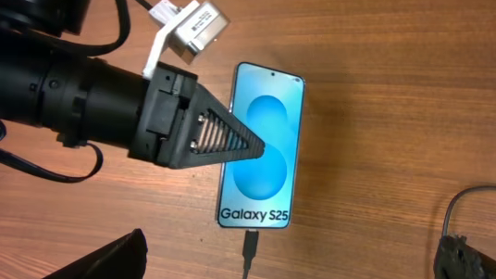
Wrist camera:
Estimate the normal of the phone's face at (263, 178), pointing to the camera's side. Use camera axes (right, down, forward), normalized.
x=0.12, y=-0.01, z=-0.99
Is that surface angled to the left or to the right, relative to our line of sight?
to the right
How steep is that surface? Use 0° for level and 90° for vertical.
32 deg
